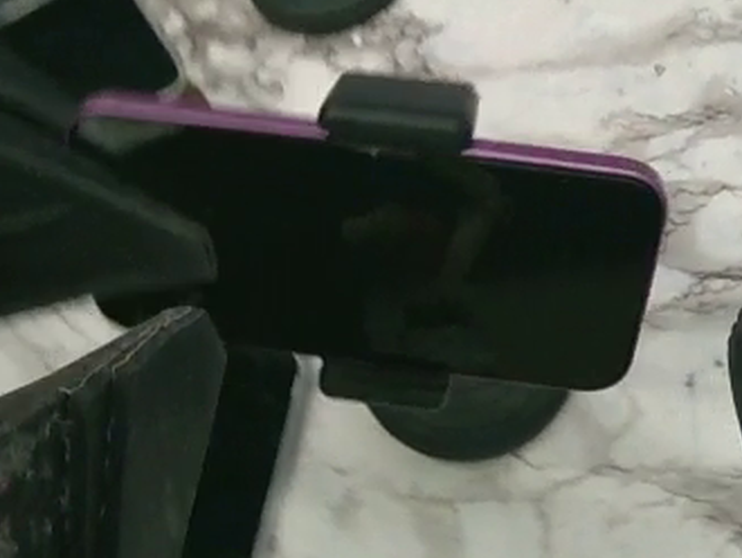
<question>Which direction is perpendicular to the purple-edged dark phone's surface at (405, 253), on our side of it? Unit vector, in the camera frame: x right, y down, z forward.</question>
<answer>[-0.21, 0.57, -0.79]</answer>
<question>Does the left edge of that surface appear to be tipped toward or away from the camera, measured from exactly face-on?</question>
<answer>away from the camera</answer>
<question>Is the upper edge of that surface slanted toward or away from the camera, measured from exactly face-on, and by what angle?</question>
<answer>toward the camera by 34°</answer>
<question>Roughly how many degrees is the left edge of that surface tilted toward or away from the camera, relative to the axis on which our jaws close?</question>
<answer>away from the camera by 5°</answer>
